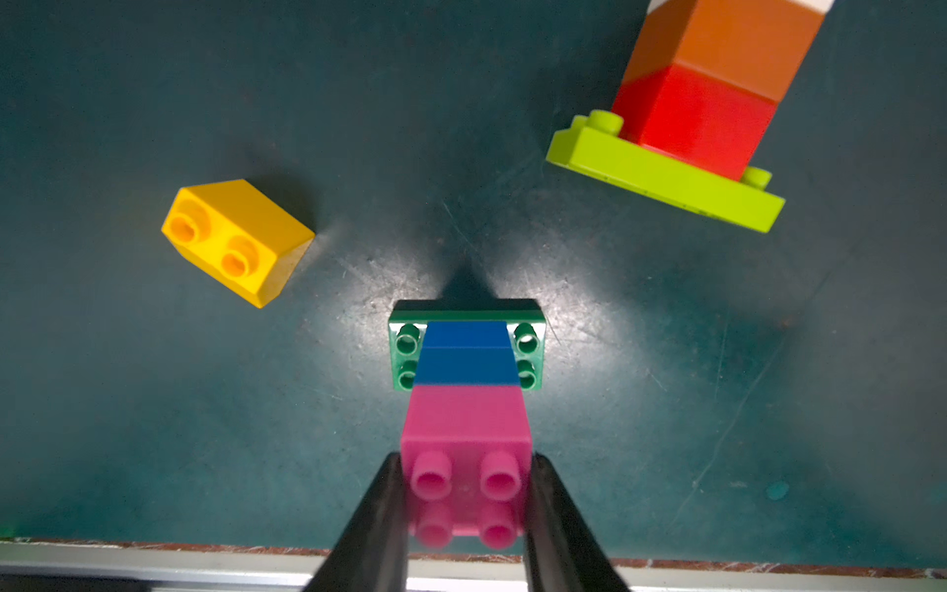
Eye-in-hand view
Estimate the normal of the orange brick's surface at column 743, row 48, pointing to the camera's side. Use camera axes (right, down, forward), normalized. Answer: (-0.07, 0.36, -0.93)
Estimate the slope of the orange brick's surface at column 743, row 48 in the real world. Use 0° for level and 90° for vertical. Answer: 3 degrees.
